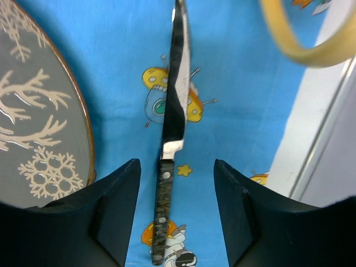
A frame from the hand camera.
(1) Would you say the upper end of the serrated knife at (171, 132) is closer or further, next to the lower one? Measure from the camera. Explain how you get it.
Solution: Ends: upper (186, 0); lower (156, 265)
Axis, lower to upper (right, down, forward): [0.12, -0.92, -0.38]
Result: Closer
